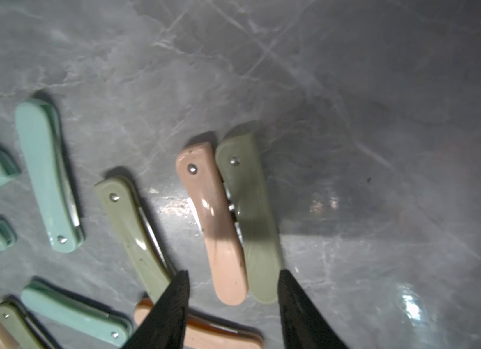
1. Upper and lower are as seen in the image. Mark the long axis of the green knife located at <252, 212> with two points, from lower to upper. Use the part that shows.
<273, 302> and <234, 136>
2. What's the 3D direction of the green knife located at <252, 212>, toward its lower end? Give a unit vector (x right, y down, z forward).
[0.23, 0.94, 0.26]
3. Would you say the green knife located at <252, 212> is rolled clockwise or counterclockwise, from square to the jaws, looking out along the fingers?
CCW
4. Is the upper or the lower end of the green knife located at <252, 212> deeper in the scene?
lower
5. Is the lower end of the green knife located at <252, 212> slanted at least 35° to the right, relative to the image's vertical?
no
